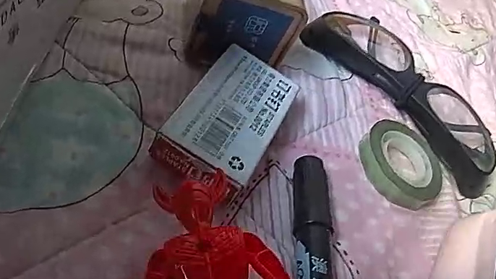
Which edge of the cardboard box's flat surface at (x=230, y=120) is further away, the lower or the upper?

The upper edge.

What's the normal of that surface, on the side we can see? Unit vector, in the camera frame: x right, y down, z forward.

(0.40, -0.56, -0.72)

